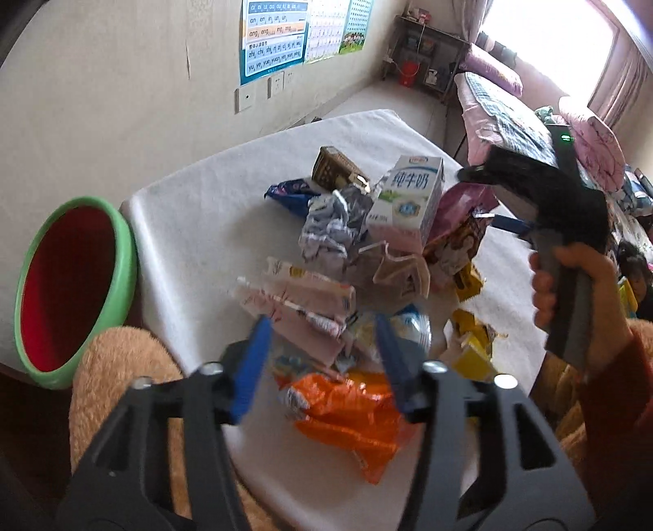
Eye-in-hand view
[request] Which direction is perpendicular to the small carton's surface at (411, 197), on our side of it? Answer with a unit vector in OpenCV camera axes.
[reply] x=-0.33, y=-0.56, z=-0.76
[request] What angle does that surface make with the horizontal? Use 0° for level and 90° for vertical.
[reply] 29°
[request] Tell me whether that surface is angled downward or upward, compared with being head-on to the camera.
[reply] Up
